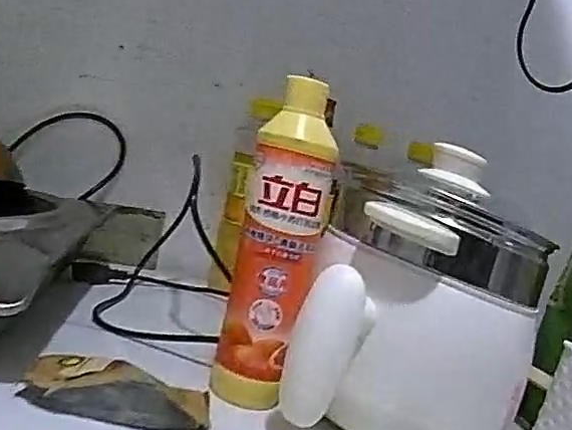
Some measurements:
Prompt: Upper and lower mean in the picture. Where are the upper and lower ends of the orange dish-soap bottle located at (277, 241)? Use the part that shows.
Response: (310, 77) and (236, 405)

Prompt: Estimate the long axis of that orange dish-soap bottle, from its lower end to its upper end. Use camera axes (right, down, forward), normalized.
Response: (0.24, -0.97, -0.06)

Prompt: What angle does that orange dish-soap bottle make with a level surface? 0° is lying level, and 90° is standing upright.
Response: 88 degrees.

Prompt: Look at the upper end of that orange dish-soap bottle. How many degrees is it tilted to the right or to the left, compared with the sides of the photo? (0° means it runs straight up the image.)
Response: 13 degrees right.

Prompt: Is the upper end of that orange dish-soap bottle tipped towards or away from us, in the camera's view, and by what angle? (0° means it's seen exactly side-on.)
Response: 6 degrees towards.

